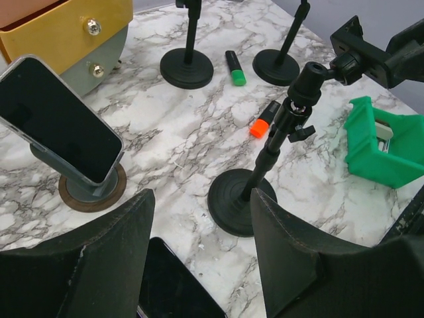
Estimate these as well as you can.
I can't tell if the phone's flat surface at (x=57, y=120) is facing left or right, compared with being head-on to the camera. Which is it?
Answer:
right
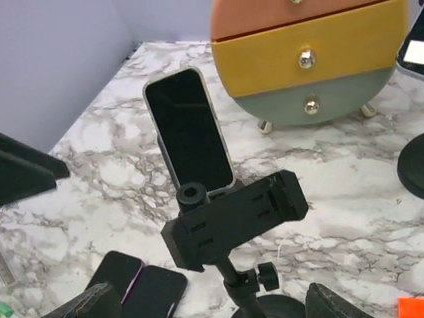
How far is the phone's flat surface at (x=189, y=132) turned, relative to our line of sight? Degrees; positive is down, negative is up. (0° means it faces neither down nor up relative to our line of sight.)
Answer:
6
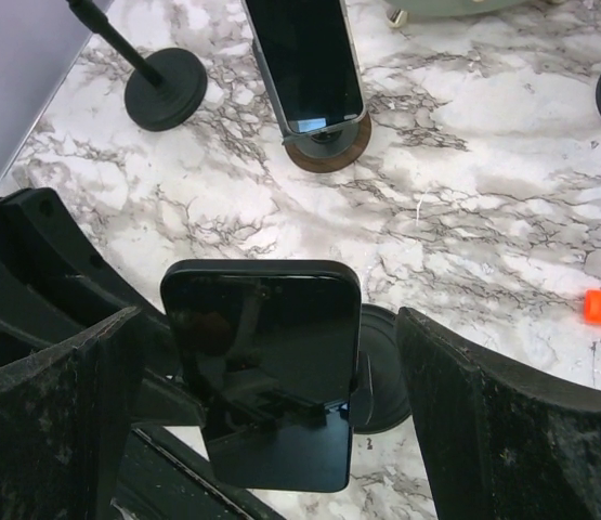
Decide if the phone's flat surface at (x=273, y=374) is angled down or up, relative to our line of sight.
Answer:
down
